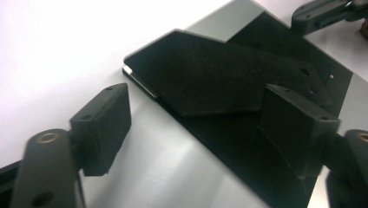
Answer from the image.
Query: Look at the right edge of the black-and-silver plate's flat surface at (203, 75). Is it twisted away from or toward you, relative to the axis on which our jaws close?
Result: Away from me.
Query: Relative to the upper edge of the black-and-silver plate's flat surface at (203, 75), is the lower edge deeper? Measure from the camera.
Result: No.
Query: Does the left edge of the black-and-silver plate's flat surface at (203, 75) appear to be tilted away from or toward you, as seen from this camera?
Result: Toward me.
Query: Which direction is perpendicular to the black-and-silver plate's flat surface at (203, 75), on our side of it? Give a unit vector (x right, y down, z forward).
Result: x=0.22, y=-0.46, z=-0.86
